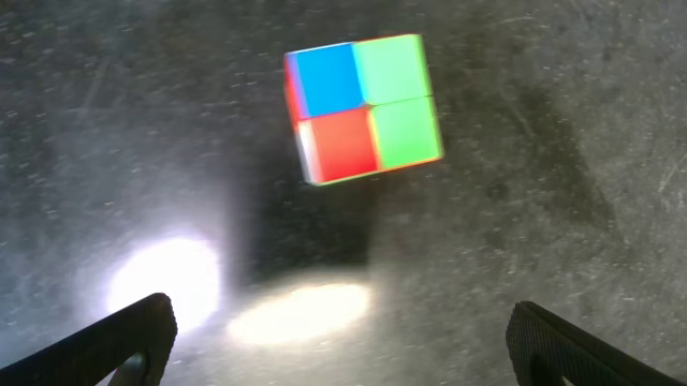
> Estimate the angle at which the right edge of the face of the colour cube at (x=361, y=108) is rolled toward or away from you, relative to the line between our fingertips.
Away by 9°
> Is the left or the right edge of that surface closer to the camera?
Left
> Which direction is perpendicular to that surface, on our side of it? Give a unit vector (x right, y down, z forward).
(0.16, 0.02, -0.99)
